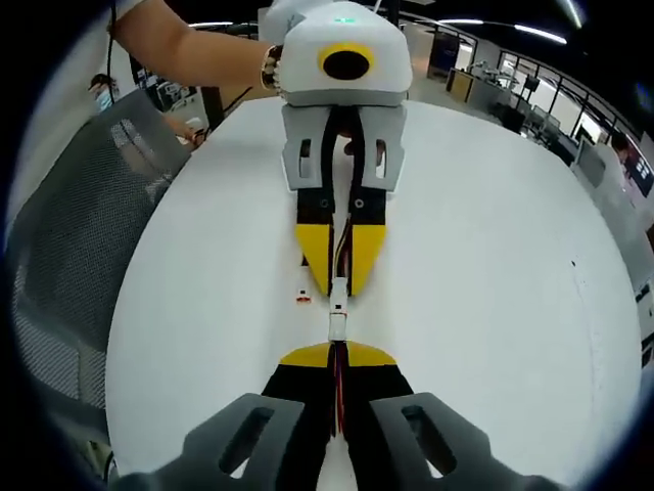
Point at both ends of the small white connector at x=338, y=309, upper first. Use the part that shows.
x=340, y=277 and x=337, y=340
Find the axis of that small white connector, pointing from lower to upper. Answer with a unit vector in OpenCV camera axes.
[0.06, -0.93, 0.36]
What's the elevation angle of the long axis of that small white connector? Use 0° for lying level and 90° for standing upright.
14°
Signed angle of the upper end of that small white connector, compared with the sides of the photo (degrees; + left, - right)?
-3
